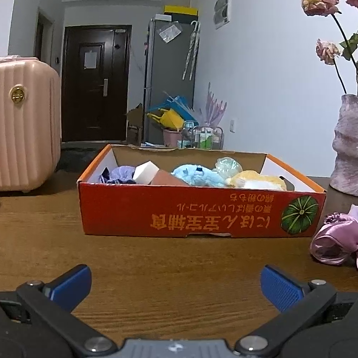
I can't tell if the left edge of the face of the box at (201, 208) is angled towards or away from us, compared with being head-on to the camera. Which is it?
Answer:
Towards.
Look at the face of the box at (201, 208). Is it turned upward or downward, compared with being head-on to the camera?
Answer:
Down.
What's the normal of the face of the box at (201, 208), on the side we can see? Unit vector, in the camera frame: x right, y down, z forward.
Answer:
[0.08, 0.36, -0.93]
